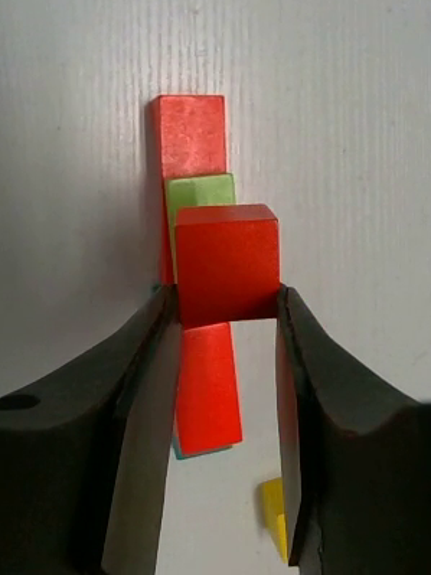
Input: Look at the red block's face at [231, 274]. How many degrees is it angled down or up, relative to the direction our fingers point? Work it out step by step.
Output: Normal (right, down, forward): x=0.10, y=0.32, z=-0.94
Fingers: x=0.05, y=-0.83, z=0.56
Result: 37° up
